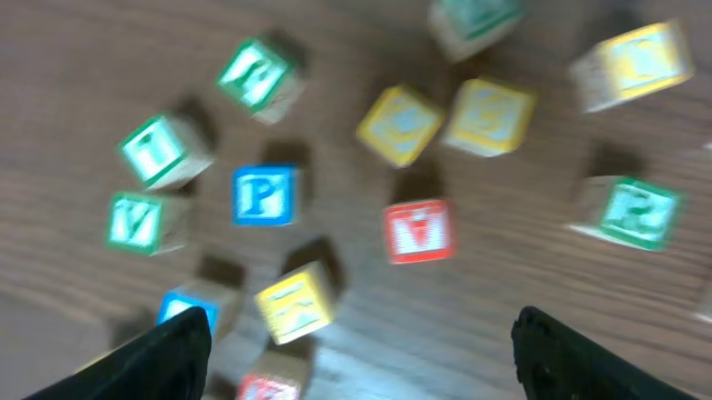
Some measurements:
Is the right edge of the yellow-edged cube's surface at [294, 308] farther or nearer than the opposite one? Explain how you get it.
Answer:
Normal (right, down, forward): [-0.08, 0.03, -1.00]
Result: nearer
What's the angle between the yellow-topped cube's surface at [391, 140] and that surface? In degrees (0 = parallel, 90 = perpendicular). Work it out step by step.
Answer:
Normal (right, down, forward): [-0.04, 0.03, -1.00]
Other normal: [-0.08, 0.03, -1.00]
Result: 2°
